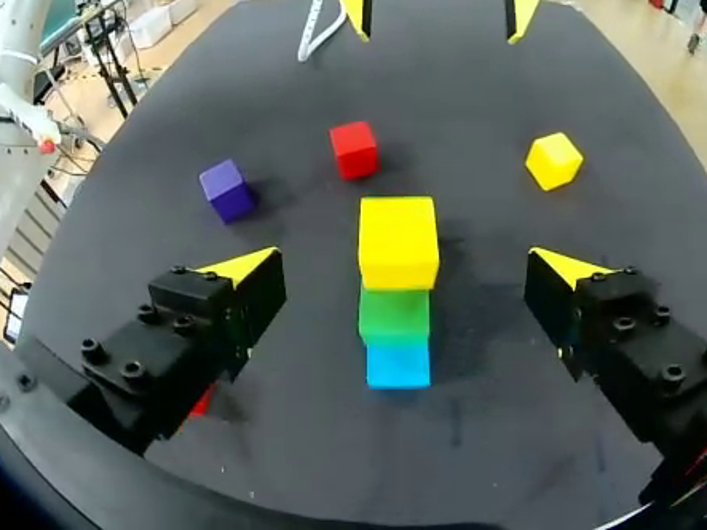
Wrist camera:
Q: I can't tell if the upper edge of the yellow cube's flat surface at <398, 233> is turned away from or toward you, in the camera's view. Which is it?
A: away
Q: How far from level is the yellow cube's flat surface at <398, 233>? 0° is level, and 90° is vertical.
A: 0°
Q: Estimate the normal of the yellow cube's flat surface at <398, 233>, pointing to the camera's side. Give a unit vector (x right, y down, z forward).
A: [-0.12, -0.43, -0.90]
